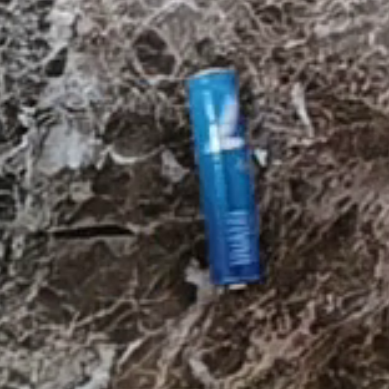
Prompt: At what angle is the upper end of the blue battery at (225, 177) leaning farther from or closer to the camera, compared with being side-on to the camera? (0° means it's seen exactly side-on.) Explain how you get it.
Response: Ends: upper (208, 70); lower (237, 286)
Axis, lower to upper (right, down, forward): [-0.14, -0.99, 0.07]
Result: 5° farther.

